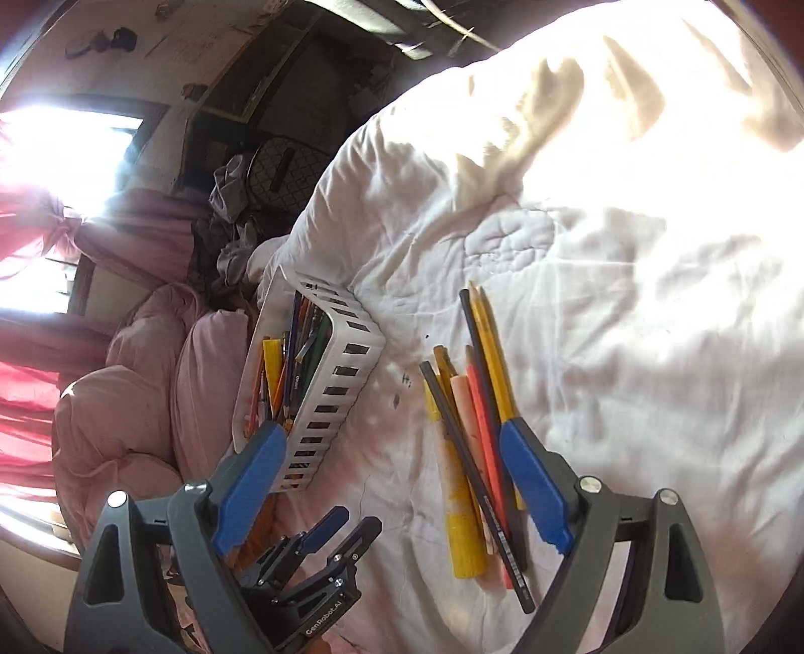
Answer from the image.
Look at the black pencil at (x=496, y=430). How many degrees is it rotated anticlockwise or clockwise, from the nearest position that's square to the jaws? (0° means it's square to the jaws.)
Anticlockwise by 12 degrees.
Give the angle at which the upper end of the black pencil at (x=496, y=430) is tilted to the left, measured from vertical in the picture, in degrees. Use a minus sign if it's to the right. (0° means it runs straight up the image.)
12
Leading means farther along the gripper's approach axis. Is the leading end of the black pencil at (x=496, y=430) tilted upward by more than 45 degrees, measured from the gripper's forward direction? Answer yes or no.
Yes.
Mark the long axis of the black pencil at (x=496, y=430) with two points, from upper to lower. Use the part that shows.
(x=461, y=289) and (x=519, y=572)
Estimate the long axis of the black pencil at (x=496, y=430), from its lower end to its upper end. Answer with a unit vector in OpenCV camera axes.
(-0.18, -0.92, 0.36)
